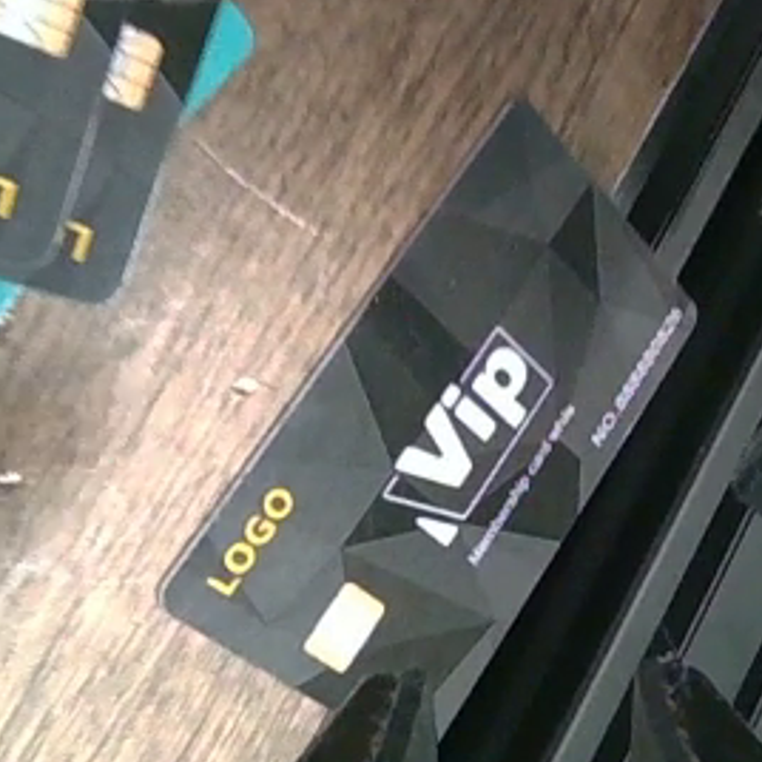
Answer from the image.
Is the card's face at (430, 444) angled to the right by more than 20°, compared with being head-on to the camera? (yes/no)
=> yes
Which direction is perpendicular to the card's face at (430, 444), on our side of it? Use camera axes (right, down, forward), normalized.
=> x=0.52, y=0.17, z=-0.84
